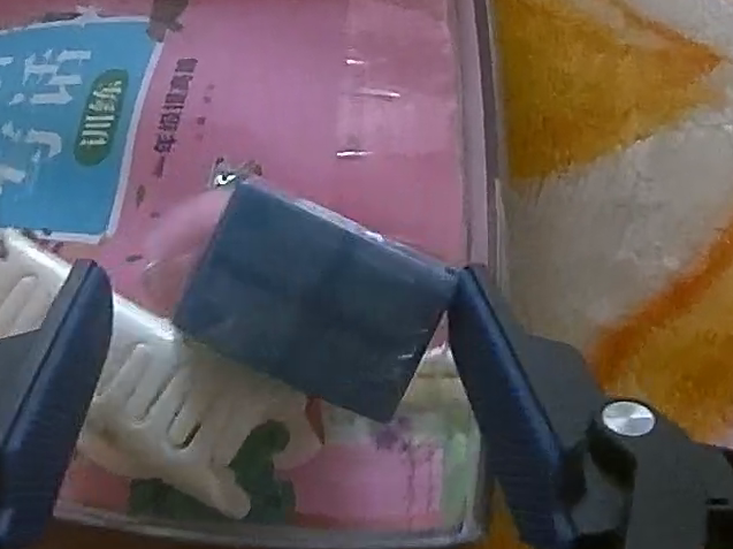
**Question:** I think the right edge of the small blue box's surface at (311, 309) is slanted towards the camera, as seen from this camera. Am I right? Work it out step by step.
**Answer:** Normal (right, down, forward): x=-0.10, y=0.11, z=-0.99
Result: Yes.

